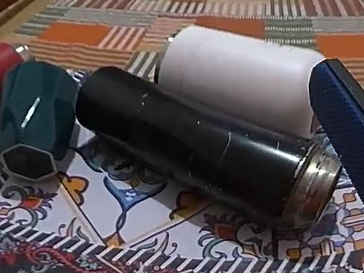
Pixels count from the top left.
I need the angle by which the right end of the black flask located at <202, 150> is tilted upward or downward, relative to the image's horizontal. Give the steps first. Ends: right <328, 202>; left <80, 85>
Result: 25° downward
